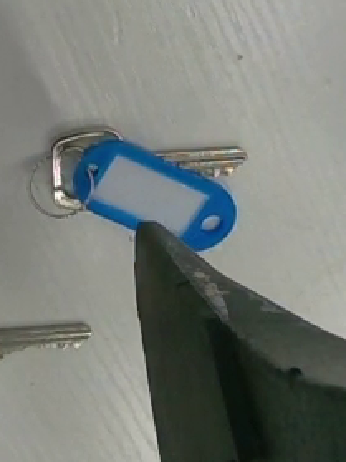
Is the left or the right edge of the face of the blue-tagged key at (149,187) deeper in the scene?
right
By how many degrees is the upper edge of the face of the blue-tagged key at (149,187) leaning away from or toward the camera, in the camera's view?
toward by 29°
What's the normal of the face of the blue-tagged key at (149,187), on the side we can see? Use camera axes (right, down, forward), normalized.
x=0.20, y=0.53, z=-0.82
